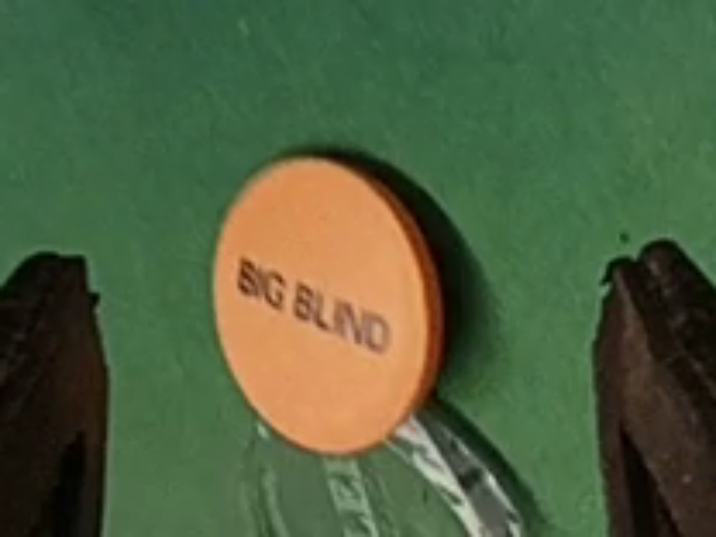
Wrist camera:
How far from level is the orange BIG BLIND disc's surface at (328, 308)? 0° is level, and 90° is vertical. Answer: 11 degrees
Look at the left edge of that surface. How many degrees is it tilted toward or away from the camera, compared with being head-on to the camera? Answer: away from the camera by 47 degrees
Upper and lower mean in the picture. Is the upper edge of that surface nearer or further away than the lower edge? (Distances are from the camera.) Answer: nearer
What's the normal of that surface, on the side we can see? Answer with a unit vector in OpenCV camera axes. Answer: x=-0.70, y=0.15, z=-0.69
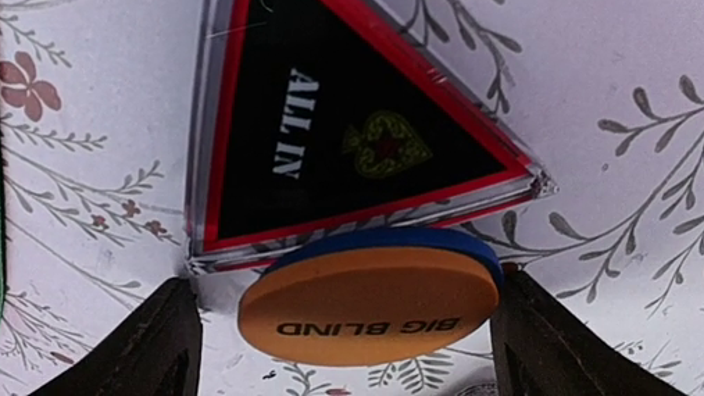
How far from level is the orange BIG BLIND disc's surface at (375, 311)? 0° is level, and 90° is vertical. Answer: 6 degrees
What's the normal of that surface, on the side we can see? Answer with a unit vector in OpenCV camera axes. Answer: x=0.05, y=0.69, z=-0.72
